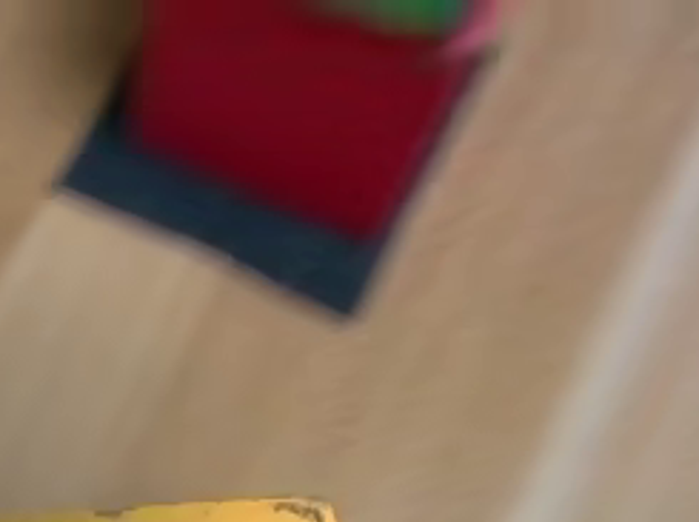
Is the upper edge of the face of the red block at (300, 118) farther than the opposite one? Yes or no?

No

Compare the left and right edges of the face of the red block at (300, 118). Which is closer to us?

Right

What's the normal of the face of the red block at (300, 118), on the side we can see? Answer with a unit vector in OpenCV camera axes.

x=-0.30, y=0.74, z=-0.60

